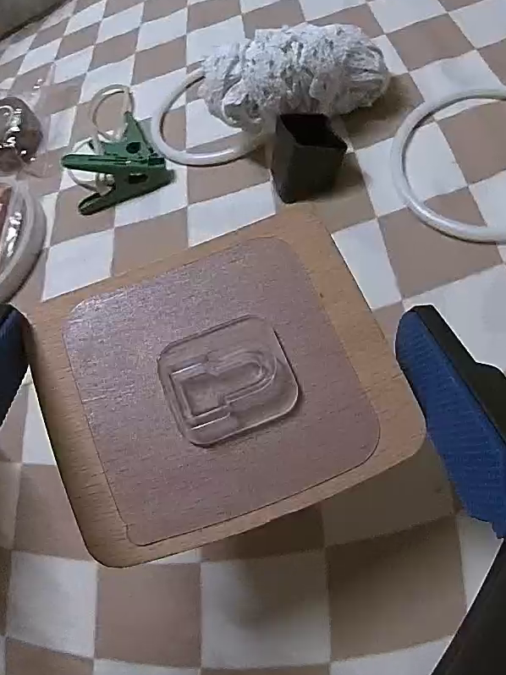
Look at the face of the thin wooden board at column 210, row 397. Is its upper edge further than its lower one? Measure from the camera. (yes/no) Yes
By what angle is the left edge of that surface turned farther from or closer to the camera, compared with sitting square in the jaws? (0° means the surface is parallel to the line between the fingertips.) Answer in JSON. {"direction": "farther", "degrees": 7}
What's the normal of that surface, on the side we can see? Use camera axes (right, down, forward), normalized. (-0.05, -0.28, -0.96)
